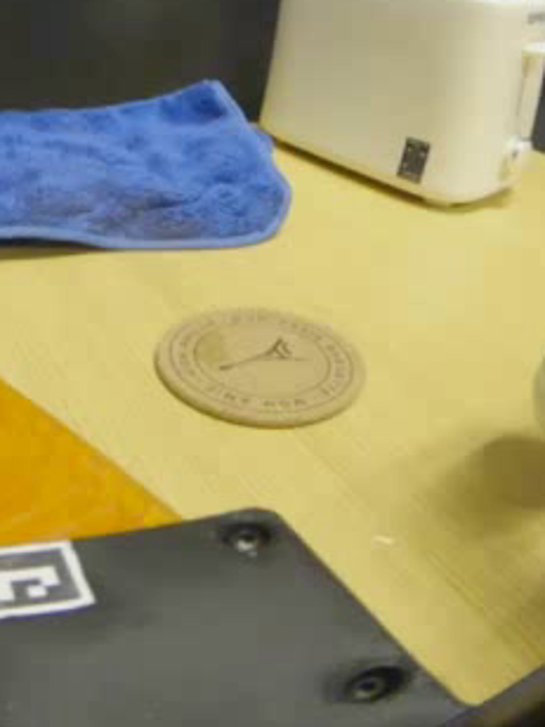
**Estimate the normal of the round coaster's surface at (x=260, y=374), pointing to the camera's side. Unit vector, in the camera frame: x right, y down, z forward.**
[0.24, -0.80, -0.55]

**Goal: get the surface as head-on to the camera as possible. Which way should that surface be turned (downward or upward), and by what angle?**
Turn it 54° downward

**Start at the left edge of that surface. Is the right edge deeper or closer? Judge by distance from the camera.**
Deeper

